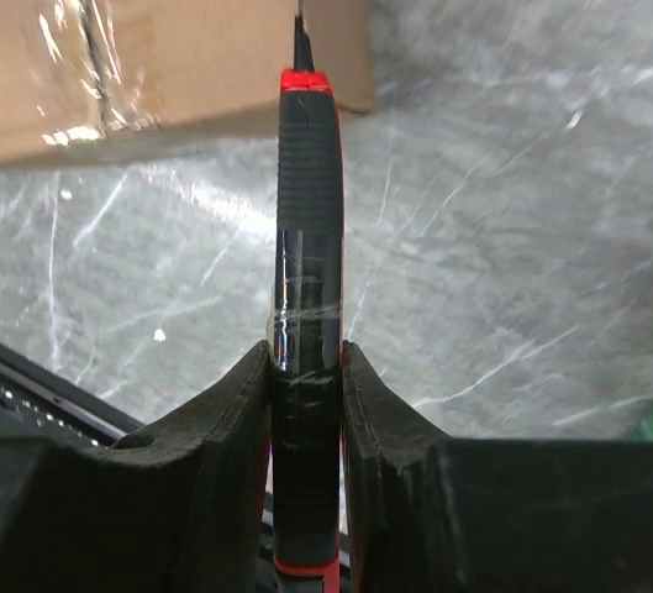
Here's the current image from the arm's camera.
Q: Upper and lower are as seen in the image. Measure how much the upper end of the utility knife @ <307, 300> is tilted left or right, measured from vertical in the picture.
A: Right by 1 deg
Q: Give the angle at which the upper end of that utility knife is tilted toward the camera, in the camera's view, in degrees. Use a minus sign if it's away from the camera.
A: -1
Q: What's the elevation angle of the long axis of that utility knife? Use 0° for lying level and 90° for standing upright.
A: 18 deg
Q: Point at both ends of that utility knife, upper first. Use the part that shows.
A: <311, 13> and <304, 592>
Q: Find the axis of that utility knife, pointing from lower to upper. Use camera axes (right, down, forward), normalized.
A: (0.01, -1.00, 0.02)
